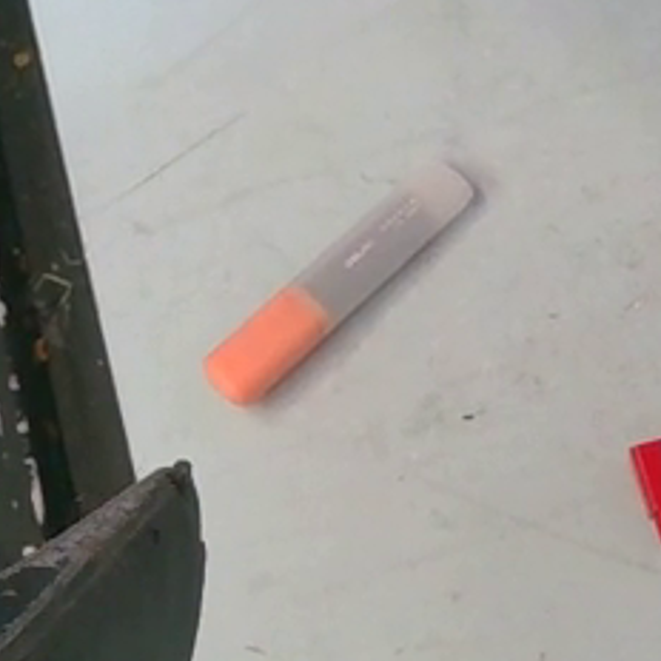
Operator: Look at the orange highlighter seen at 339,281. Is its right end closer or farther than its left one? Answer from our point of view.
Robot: farther
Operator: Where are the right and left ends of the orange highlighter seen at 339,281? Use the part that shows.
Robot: 458,171 and 219,391
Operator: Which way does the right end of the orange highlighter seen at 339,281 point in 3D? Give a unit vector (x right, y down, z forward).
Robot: [0.70, -0.66, 0.26]
